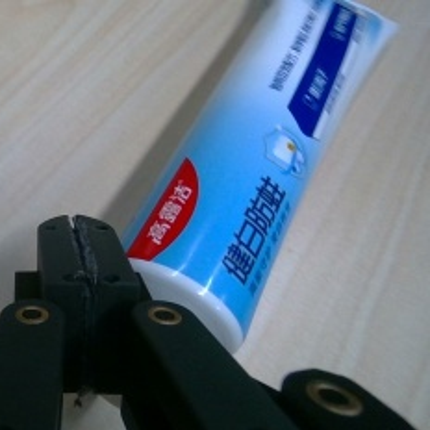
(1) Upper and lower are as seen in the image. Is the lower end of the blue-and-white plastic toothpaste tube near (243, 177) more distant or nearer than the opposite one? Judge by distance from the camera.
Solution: nearer
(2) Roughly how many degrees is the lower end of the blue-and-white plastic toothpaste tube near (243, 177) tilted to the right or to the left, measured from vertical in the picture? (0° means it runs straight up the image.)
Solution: to the left by 29 deg
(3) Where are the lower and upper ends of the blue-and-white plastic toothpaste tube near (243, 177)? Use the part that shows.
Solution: (167, 316) and (341, 0)
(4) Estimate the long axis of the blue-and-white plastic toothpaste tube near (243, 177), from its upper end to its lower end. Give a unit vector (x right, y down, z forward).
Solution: [-0.38, 0.73, -0.57]
